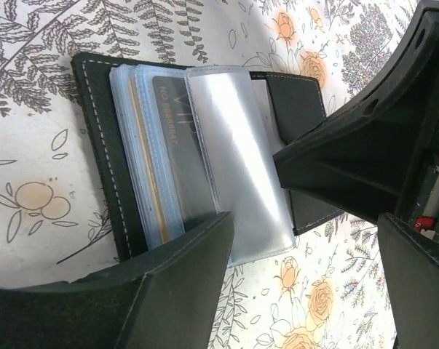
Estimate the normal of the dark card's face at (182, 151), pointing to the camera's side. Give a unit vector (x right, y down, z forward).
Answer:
[0.41, -0.07, -0.91]
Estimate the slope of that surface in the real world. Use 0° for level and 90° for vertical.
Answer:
10 degrees.
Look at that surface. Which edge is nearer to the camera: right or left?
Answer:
Left.
